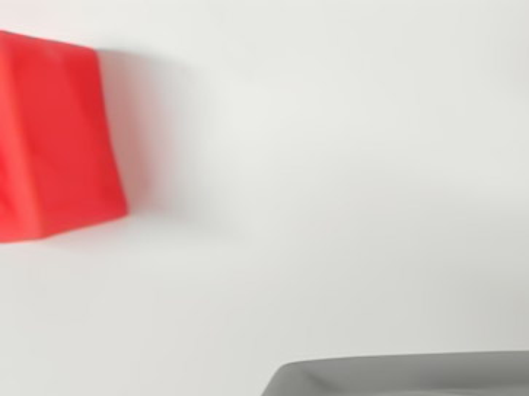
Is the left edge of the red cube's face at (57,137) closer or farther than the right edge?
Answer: Closer.
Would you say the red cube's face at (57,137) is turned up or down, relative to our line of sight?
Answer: Up.
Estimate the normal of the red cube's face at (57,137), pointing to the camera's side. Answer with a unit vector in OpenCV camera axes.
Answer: x=0.96, y=-0.12, z=-0.27
